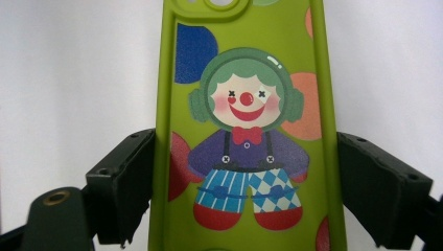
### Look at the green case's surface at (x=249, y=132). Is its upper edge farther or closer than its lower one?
Farther

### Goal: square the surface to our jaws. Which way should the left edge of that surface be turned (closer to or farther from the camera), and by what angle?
0 degrees

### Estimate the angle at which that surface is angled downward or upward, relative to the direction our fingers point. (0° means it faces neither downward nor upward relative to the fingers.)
Up by 30 degrees

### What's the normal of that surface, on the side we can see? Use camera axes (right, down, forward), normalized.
[0.00, -0.21, -0.98]

